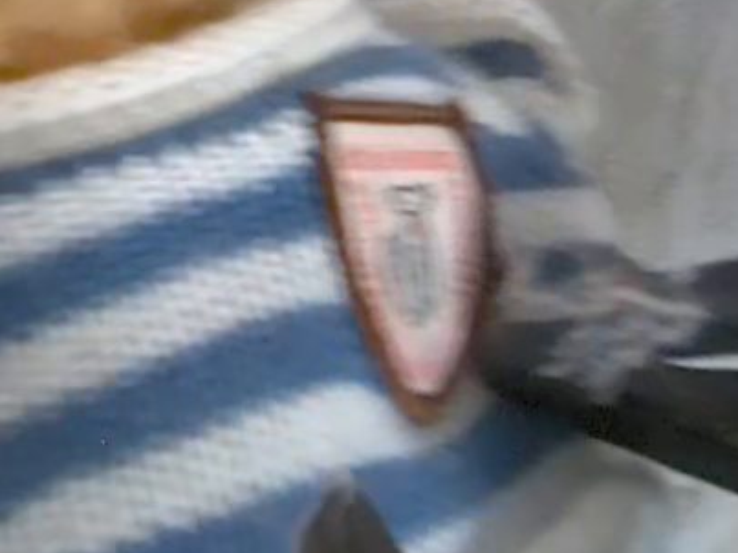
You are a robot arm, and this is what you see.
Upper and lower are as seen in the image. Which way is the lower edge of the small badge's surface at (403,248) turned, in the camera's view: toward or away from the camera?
toward
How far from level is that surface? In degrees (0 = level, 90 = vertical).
13°
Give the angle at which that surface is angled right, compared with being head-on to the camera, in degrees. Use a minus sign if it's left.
46
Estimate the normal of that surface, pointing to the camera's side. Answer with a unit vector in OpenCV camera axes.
x=0.69, y=-0.18, z=-0.70
